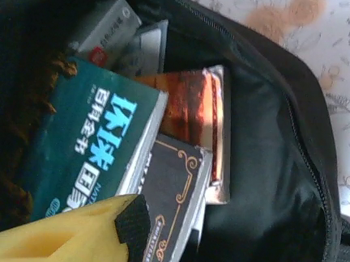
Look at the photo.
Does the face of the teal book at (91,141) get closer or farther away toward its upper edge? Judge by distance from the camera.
farther away
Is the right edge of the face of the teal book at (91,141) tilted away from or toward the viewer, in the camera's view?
toward
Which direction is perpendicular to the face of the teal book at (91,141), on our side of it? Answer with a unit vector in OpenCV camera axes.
x=-0.56, y=-0.14, z=-0.82
